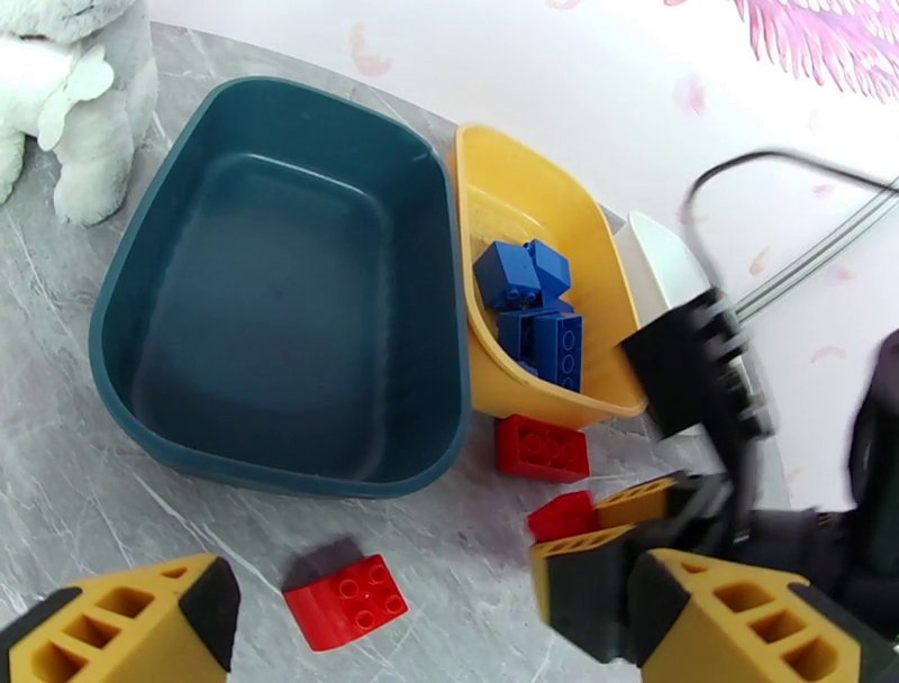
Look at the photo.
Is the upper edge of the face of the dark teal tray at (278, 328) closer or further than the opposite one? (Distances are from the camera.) Further
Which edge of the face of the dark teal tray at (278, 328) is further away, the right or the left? Right
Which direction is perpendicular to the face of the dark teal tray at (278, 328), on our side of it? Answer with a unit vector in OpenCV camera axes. x=0.54, y=-0.46, z=-0.71
